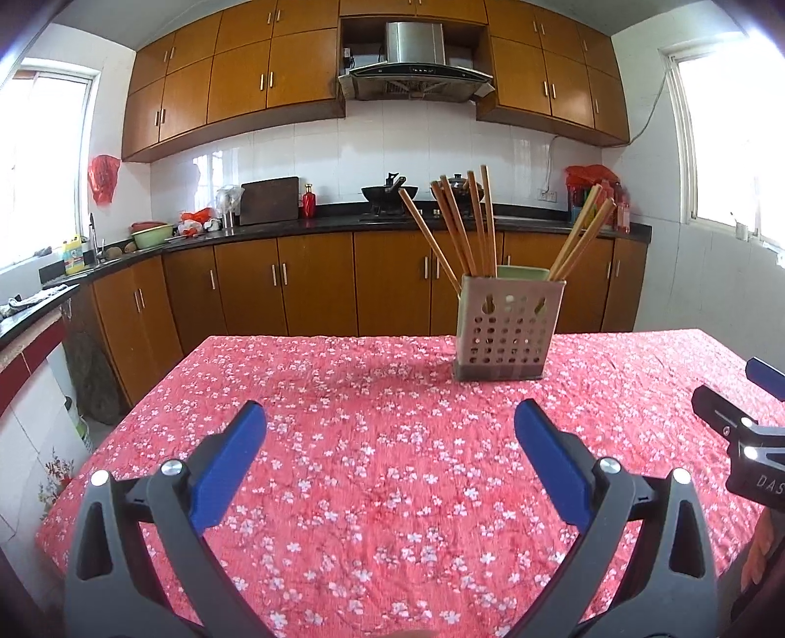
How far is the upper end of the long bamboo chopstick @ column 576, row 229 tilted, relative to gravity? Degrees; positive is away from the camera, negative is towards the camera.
-4
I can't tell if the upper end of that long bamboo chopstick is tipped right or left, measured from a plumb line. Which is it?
right
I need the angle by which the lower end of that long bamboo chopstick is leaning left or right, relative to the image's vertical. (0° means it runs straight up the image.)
27° left
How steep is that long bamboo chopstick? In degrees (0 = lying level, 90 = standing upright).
67°
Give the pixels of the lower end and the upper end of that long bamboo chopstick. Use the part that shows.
column 552, row 274 and column 598, row 184
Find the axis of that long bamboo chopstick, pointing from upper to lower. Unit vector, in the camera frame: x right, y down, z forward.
(-0.27, 0.76, 0.59)
